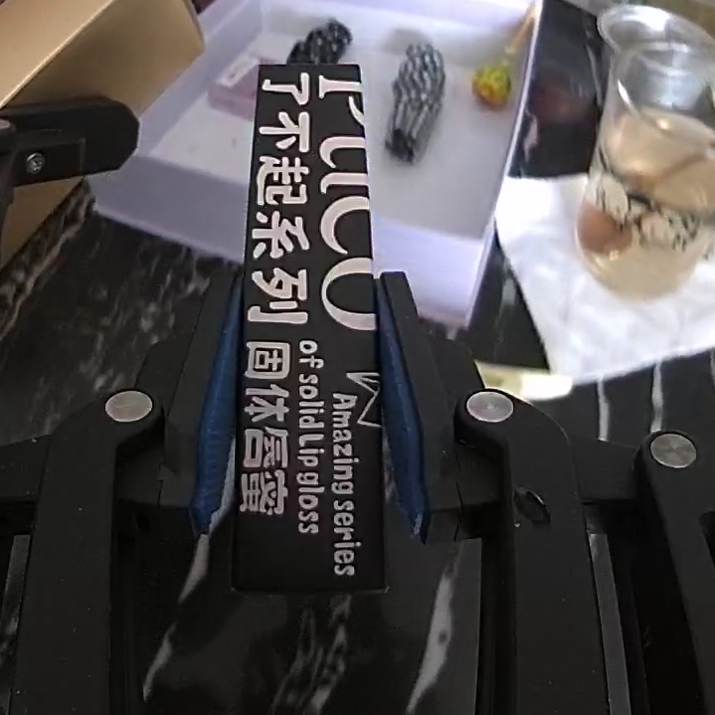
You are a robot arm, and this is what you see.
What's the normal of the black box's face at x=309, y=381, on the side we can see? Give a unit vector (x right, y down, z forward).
(0.08, -0.33, -0.94)
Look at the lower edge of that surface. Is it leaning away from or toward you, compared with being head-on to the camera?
toward me
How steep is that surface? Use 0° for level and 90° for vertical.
10 degrees
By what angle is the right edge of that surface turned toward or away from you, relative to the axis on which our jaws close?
0 degrees
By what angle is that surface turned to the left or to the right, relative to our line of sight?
to the right by 1 degree
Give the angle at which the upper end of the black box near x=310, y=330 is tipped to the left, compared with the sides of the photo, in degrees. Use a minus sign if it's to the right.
0
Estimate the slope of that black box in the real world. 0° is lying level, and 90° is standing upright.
10 degrees
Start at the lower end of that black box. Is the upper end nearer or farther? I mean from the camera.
farther
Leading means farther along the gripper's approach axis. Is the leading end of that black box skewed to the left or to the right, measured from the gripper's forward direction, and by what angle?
0 degrees
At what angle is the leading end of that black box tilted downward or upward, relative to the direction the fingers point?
upward by 34 degrees
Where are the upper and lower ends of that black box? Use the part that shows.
x=312, y=64 and x=309, y=593
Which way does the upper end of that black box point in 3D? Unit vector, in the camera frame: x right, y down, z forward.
(-0.03, -0.94, 0.33)
